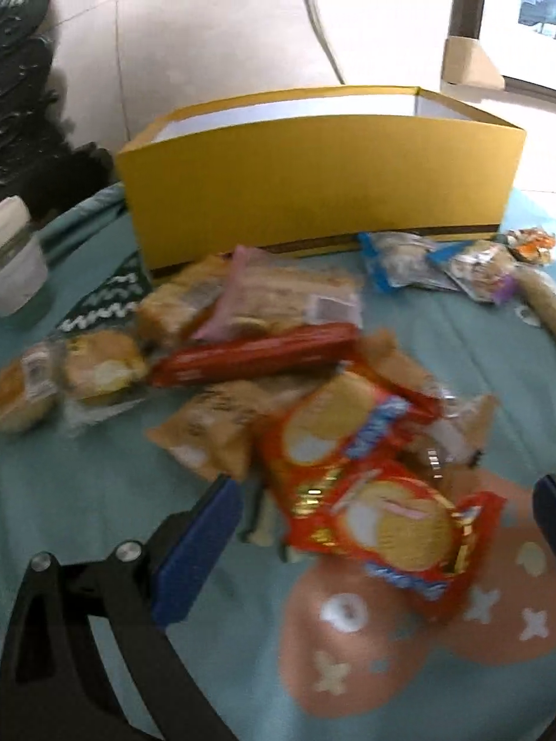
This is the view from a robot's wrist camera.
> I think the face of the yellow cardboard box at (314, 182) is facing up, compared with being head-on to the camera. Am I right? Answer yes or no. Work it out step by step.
Normal (right, down, forward): [0.14, 0.77, -0.63]
Result: no
